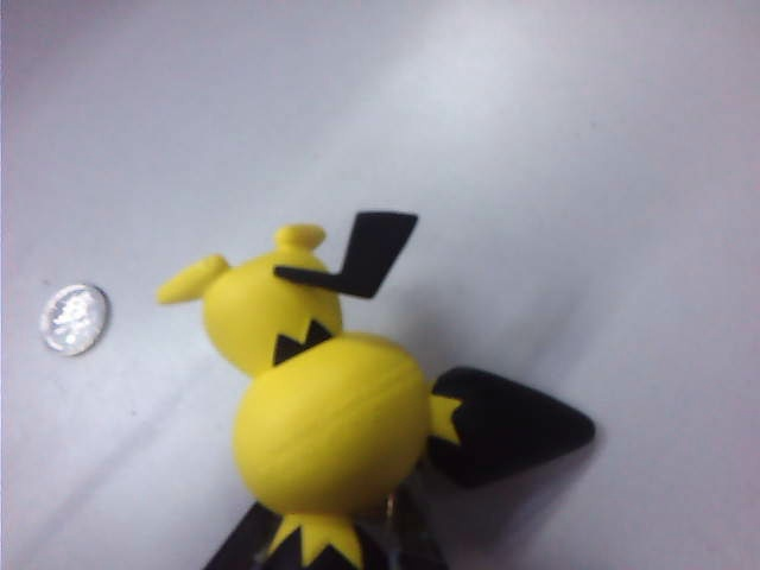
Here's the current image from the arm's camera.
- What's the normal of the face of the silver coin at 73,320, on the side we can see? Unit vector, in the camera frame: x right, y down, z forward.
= x=-0.26, y=-0.30, z=-0.92
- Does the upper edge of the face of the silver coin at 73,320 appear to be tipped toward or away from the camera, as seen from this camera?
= away
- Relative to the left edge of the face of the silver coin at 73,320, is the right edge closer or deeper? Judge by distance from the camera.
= closer
